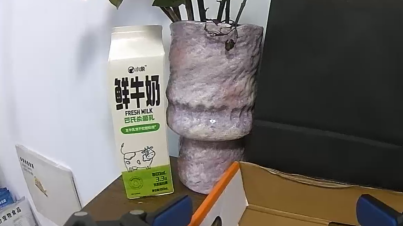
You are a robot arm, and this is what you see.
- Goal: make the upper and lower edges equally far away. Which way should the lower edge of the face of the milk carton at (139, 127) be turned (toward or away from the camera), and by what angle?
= turn it 20 degrees toward the camera
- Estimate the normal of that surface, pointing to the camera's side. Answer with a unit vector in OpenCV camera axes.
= (0.24, 0.30, -0.93)
